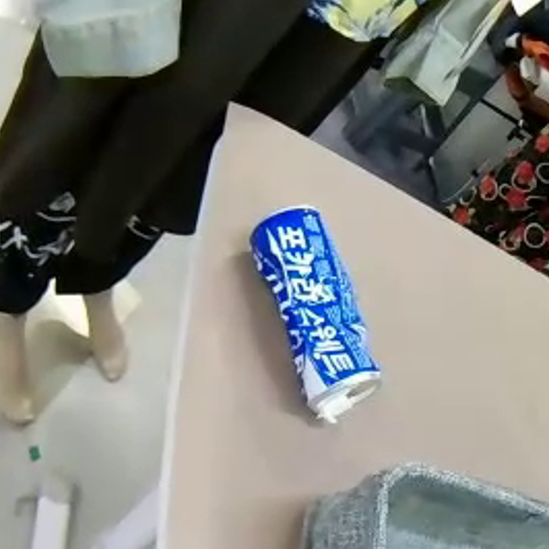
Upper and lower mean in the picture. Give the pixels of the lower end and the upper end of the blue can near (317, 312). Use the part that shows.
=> (352, 414) and (284, 210)
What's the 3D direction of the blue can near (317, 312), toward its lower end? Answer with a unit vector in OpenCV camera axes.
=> [0.28, 0.87, -0.40]
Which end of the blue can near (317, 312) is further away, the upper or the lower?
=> Upper
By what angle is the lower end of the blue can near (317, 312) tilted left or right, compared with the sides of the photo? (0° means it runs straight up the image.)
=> 19° right
